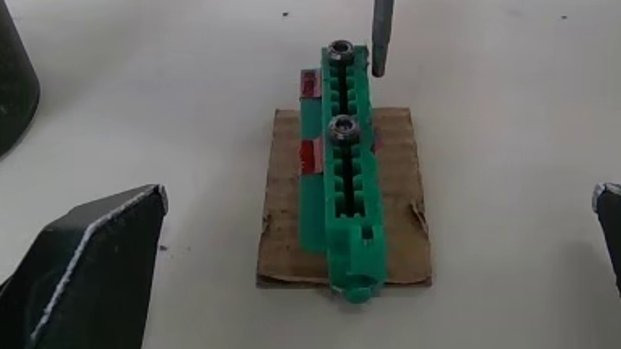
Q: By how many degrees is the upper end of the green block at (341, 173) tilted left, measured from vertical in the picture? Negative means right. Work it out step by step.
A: Ends: upper (328, 43); lower (355, 303)
Result: 6
